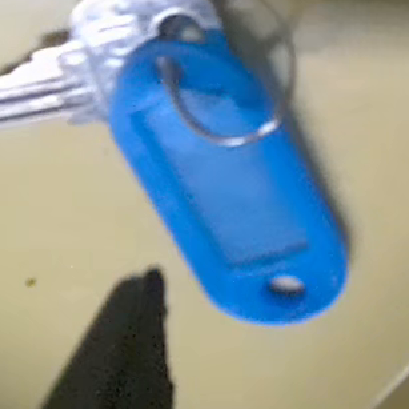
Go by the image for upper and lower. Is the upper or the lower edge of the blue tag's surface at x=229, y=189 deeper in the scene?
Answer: Lower
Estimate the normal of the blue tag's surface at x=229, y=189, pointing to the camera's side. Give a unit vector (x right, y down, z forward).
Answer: [-0.12, 0.70, -0.71]
